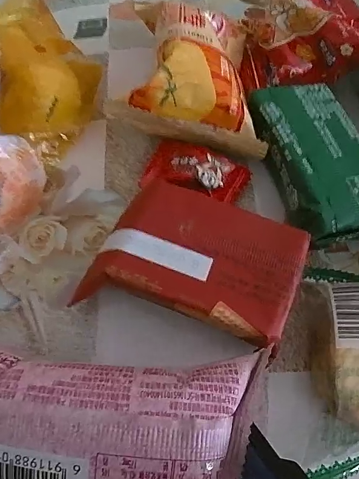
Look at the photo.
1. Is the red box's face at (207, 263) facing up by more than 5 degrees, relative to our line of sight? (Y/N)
Y
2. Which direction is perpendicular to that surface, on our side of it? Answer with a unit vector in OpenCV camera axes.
[0.02, -0.34, -0.94]
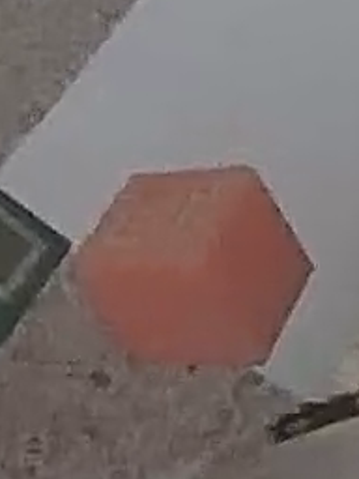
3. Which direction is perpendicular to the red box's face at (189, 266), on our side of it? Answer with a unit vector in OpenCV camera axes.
[-0.09, -0.36, -0.93]
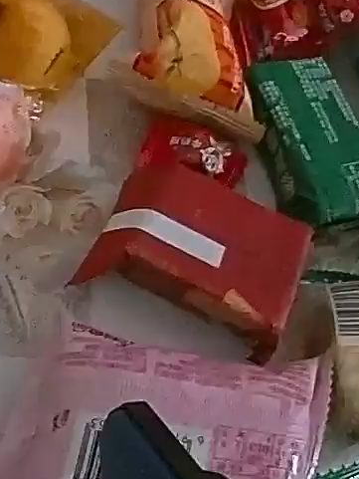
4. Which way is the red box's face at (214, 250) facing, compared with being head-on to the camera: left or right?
right
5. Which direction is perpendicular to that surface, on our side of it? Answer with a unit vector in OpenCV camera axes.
[0.27, -0.36, -0.89]
